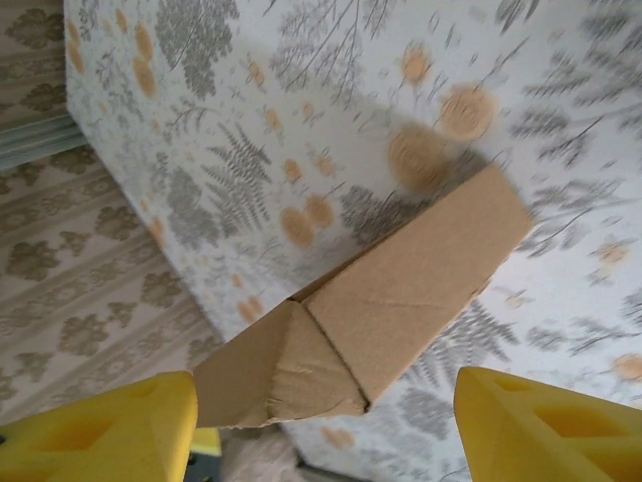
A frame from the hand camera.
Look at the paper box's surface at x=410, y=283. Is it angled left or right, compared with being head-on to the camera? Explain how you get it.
Normal (right, down, forward): [0.45, -0.36, -0.82]
Result: right
